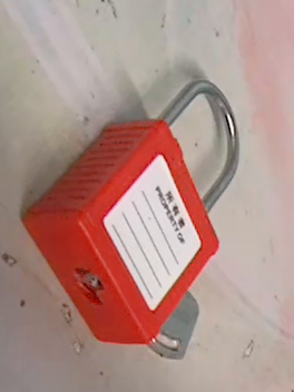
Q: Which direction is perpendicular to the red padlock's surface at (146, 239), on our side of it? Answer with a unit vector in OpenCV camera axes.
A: [0.75, -0.06, -0.66]
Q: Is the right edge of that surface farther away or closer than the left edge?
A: Farther away
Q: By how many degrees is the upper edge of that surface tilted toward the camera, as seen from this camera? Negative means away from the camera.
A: -3
